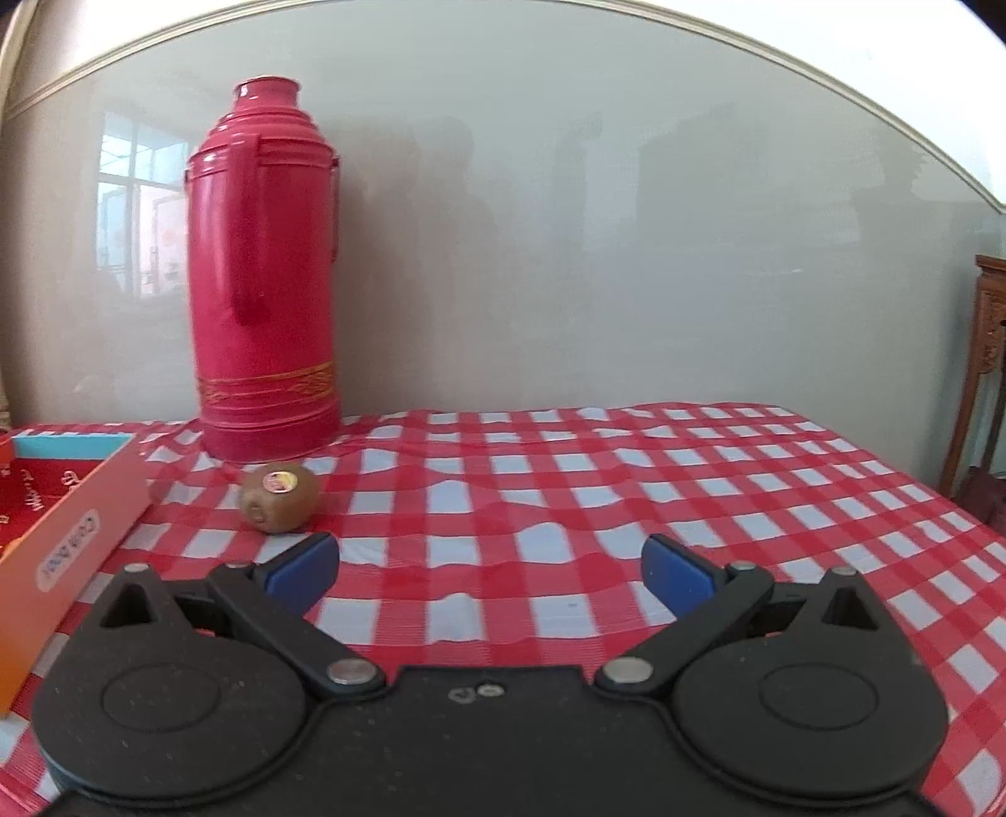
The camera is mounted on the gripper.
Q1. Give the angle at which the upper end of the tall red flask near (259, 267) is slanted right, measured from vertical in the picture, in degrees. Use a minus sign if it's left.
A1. 0

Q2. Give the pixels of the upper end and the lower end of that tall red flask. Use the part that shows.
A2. (272, 76) and (275, 459)

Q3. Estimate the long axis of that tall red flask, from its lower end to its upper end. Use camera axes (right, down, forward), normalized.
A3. x=0.05, y=-0.95, z=-0.31

